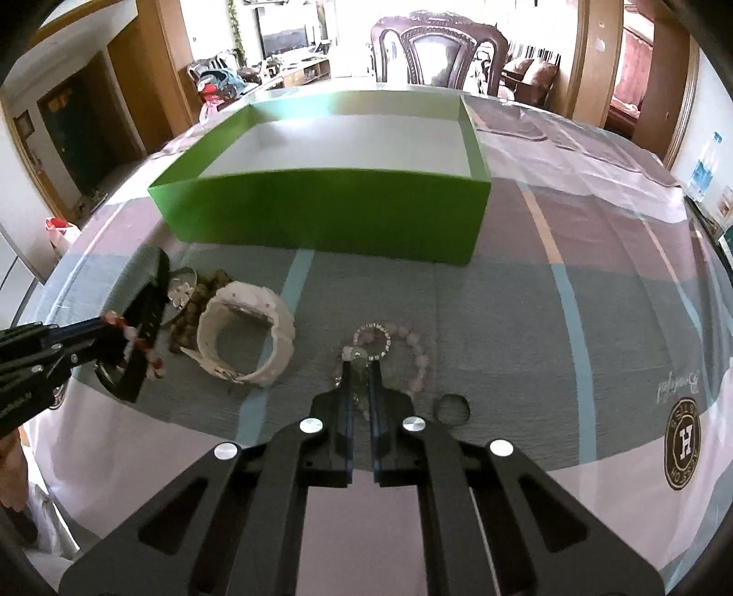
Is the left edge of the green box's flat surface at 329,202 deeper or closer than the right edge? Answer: deeper
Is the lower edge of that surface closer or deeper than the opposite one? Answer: deeper
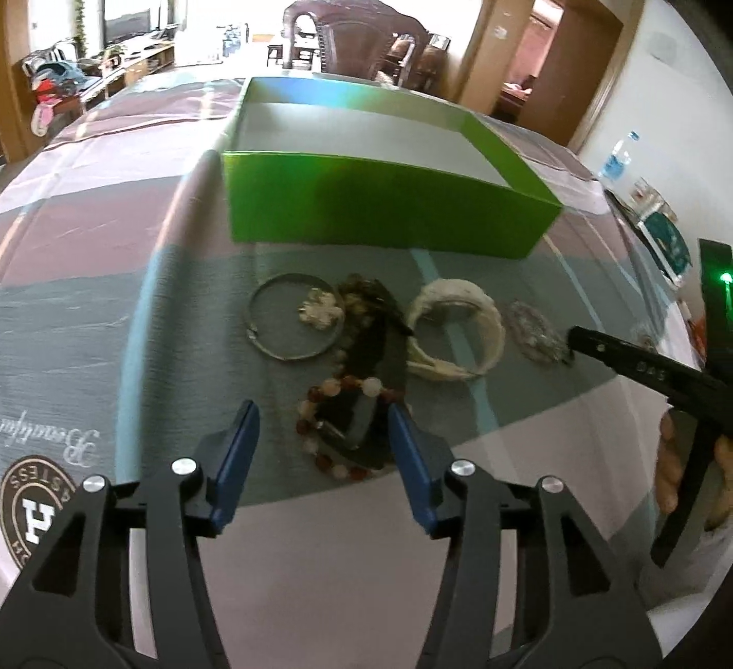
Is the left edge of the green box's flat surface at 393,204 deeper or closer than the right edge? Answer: closer
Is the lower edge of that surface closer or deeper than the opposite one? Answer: deeper
